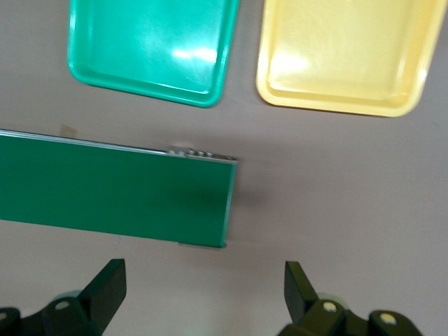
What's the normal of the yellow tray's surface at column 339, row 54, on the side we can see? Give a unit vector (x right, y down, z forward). [-0.02, 0.27, -0.96]
